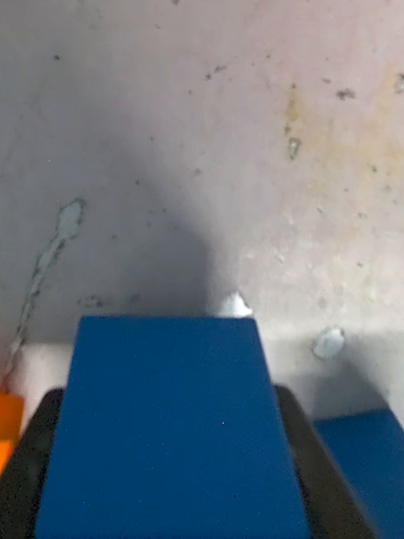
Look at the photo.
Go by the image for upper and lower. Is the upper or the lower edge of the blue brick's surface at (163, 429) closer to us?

The lower edge.

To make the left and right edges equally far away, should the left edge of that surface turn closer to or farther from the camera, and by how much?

Turn it 1° farther from the camera.

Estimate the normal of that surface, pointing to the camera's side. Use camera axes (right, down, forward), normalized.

[0.04, -0.88, -0.48]

